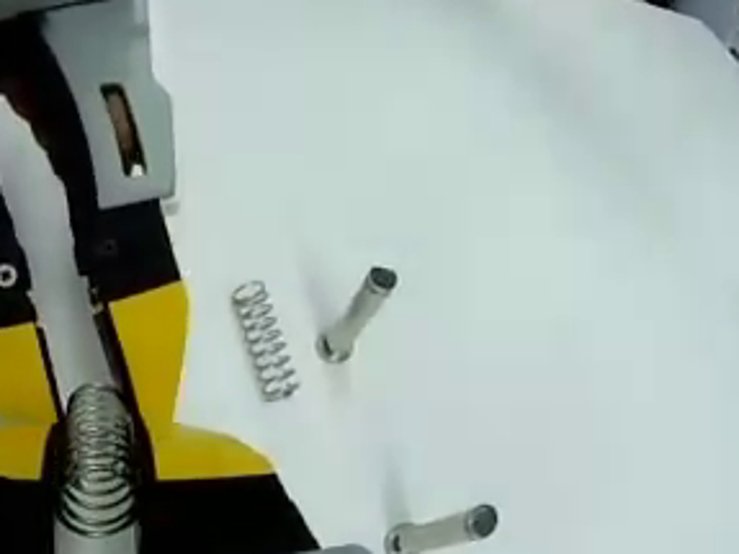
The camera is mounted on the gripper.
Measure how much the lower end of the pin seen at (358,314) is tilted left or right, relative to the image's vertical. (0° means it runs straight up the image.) 36 deg left
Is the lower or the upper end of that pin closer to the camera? upper
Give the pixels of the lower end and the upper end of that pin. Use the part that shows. (324,359) and (390,268)
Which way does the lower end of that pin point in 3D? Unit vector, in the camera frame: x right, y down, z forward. (-0.34, 0.51, 0.79)
